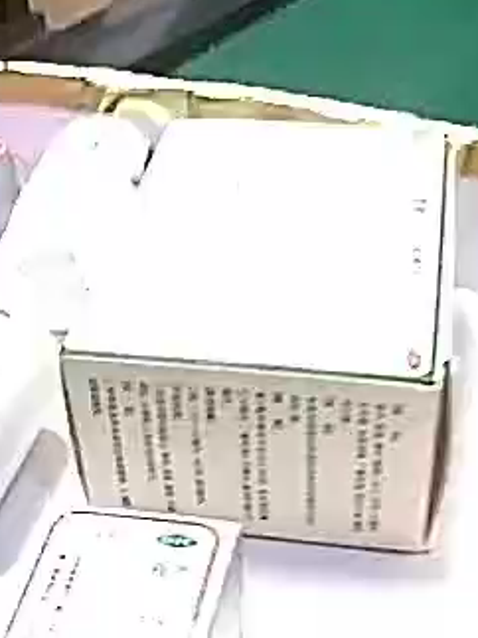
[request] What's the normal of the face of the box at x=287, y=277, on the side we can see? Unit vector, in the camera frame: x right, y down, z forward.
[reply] [-0.03, -0.82, -0.57]
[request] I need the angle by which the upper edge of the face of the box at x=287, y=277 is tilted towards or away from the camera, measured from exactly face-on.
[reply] away by 57°
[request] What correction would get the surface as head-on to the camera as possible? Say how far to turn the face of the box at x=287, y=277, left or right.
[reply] turn it right by 1°
